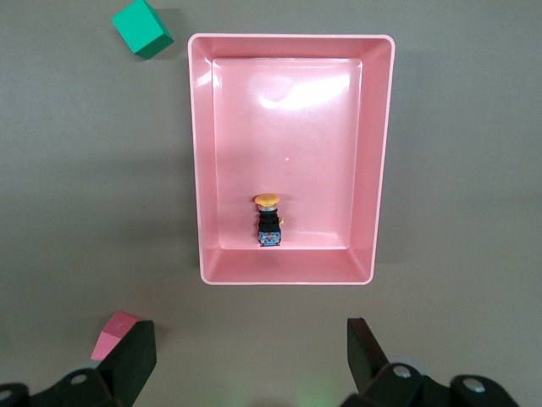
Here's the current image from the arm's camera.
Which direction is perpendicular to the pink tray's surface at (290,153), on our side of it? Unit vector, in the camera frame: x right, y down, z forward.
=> x=0.00, y=0.28, z=-0.96
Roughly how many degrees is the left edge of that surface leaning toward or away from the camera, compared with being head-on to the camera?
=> toward by 4°
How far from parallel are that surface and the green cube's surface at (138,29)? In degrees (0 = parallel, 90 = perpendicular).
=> 3°
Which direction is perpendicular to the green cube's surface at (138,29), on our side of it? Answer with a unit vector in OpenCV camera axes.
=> x=0.03, y=0.32, z=-0.95
